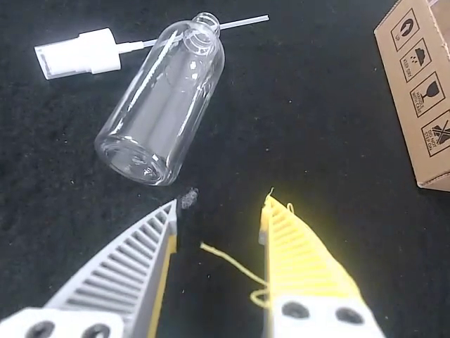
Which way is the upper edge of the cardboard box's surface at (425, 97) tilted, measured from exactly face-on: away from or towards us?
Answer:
Away from us.
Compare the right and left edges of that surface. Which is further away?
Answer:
The left edge.
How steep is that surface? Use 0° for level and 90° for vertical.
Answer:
87 degrees.
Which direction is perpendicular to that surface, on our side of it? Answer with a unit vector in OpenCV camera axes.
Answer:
(-0.98, -0.11, -0.16)
